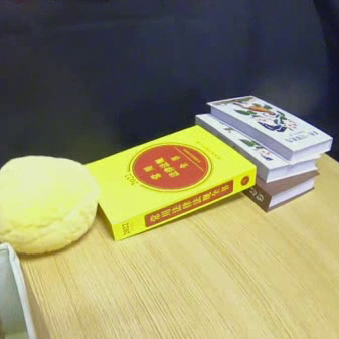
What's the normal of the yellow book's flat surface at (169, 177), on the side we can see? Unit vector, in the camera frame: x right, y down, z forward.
(-0.06, -0.78, -0.62)
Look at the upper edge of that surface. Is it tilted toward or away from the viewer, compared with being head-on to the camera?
away
